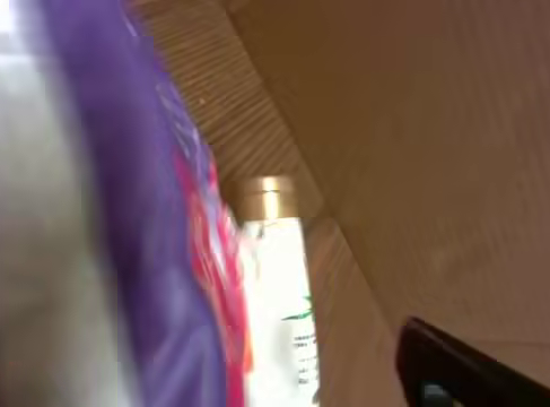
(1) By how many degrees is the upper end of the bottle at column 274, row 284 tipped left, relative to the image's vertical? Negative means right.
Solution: 5
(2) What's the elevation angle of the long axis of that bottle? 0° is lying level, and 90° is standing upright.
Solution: 4 deg.
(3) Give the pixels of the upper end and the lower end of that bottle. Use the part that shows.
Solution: column 265, row 177 and column 284, row 406
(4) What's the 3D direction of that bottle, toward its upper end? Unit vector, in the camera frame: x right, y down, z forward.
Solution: x=-0.09, y=-0.99, z=0.08
